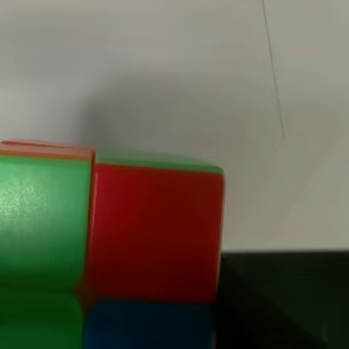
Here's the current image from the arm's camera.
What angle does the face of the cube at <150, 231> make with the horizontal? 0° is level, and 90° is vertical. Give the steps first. Normal (right, down, forward): (0.20, 0.02, -0.98)
Up: (0.26, -0.20, -0.95)
Result: 13°.
